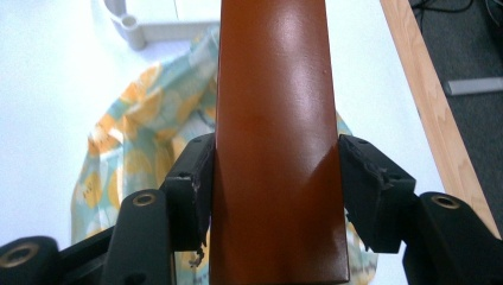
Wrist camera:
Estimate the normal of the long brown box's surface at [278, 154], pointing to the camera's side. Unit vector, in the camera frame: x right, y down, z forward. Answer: x=0.02, y=-0.24, z=-0.97
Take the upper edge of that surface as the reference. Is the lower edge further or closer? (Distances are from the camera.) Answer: closer
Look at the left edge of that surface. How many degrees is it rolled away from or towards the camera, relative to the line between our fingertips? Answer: 1° towards
